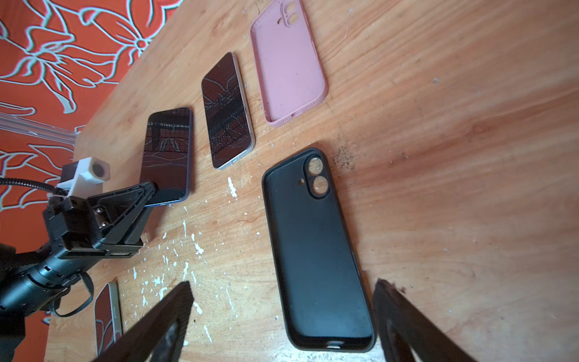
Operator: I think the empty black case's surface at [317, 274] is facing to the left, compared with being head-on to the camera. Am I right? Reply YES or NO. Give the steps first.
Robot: Normal (right, down, forward): (-0.53, -0.12, -0.84)
Result: YES
